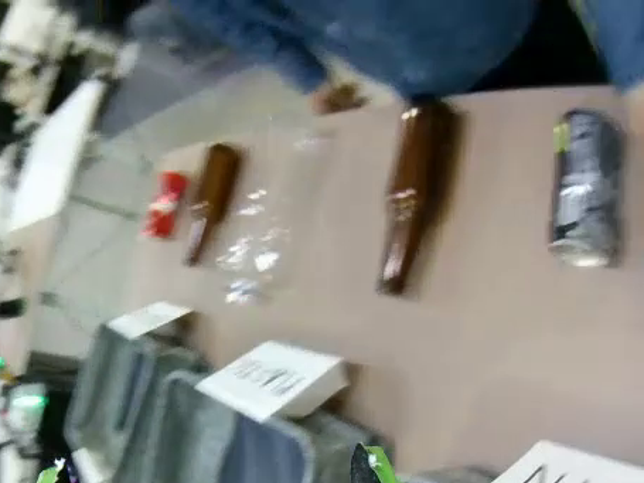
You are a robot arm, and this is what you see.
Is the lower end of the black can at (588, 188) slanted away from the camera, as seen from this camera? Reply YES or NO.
NO
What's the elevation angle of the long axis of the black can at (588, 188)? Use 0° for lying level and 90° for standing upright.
0°
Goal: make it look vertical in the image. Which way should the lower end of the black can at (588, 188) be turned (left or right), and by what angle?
Turn it 1° right
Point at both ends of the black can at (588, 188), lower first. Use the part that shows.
(583, 267) and (586, 109)
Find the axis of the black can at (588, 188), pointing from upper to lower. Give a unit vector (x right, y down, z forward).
(-0.19, 0.95, -0.23)
